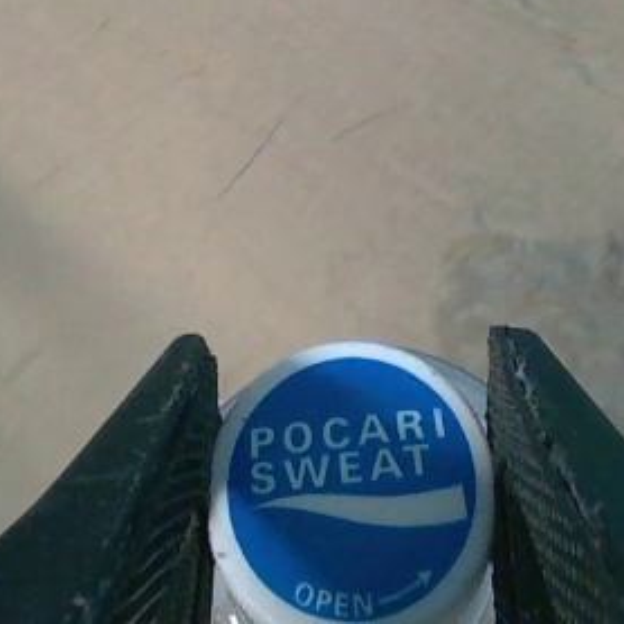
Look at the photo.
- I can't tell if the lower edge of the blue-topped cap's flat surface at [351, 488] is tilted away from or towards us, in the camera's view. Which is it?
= Towards
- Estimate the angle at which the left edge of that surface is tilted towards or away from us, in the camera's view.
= Away by 1 degree
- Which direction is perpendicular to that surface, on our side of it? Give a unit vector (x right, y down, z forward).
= (-0.06, -0.42, -0.91)
